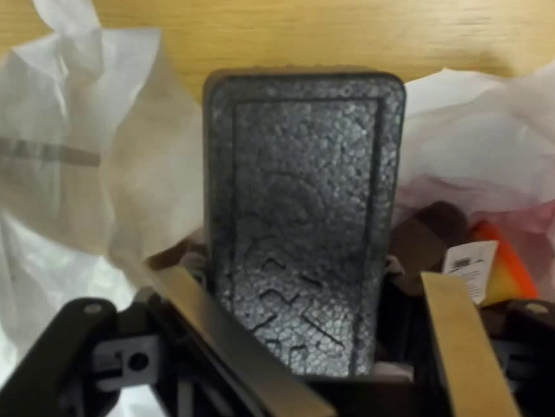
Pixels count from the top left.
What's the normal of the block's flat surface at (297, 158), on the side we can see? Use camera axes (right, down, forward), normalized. [0.13, 0.32, -0.94]
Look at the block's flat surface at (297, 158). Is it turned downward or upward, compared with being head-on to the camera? downward
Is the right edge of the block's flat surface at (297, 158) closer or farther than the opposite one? farther
